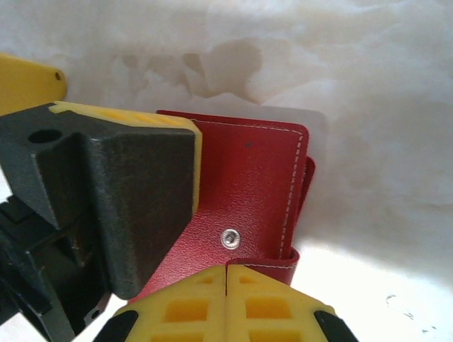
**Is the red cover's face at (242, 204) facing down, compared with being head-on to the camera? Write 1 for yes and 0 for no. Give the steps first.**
Normal (right, down, forward): [-0.25, 0.08, -0.96]
Result: 1

